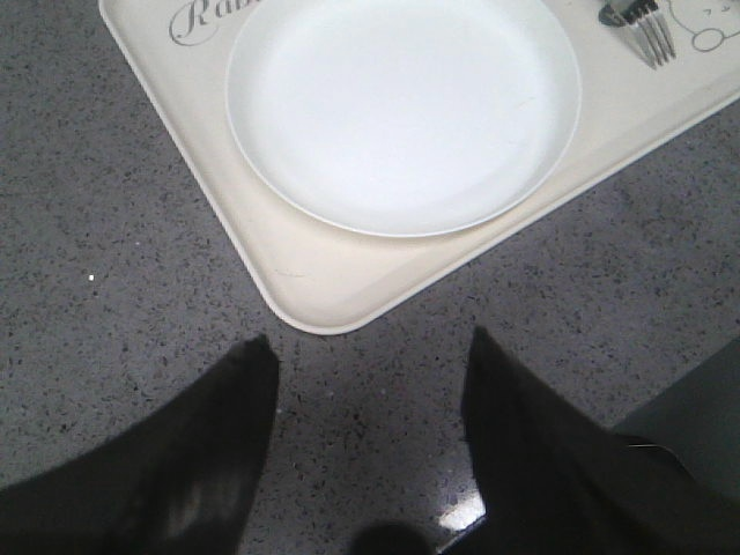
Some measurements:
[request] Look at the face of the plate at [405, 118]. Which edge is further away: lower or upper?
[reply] The upper edge.
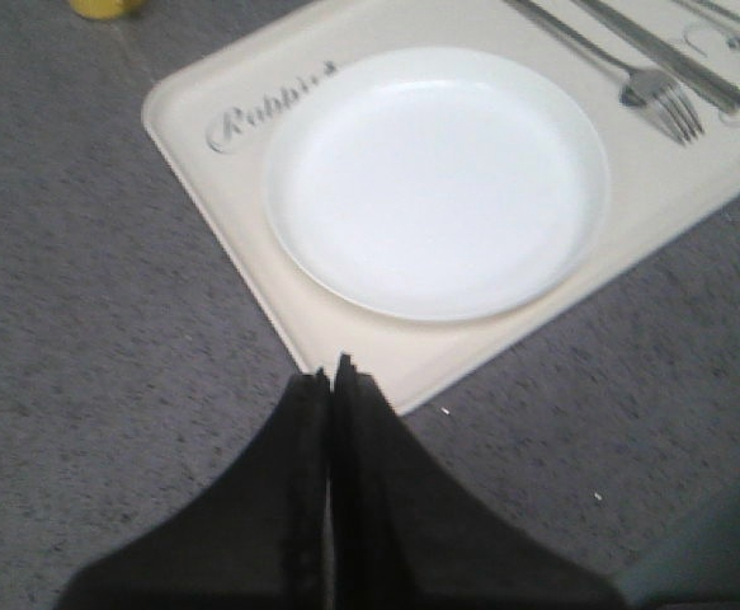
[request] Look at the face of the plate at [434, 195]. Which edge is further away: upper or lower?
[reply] The upper edge.
